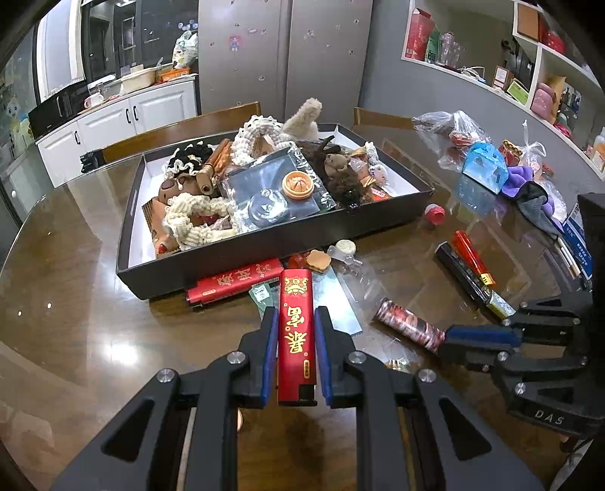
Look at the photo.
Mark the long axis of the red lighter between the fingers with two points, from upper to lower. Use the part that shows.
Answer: (294,269) and (296,405)
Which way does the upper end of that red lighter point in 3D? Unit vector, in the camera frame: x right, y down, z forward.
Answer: x=-0.03, y=-0.78, z=0.63
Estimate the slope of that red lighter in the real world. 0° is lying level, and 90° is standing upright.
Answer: 3°
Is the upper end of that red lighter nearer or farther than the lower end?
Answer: farther
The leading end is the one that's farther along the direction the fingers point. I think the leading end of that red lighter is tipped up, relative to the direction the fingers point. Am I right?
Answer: yes
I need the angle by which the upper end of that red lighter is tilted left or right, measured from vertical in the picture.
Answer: left by 1°
